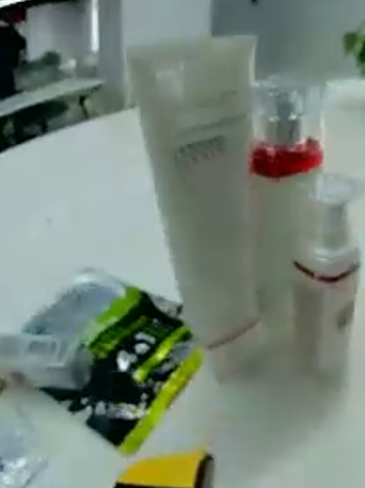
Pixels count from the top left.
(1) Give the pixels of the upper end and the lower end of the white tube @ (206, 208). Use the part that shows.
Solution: (197, 40) and (232, 375)
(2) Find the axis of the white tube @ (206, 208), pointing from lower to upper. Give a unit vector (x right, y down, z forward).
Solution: (-0.16, -0.87, -0.47)
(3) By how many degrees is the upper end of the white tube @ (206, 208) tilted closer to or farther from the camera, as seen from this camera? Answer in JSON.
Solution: {"direction": "closer", "degrees": 29}
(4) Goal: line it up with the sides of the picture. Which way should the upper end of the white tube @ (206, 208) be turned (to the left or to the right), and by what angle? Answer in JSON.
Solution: {"turn": "right", "degrees": 6}
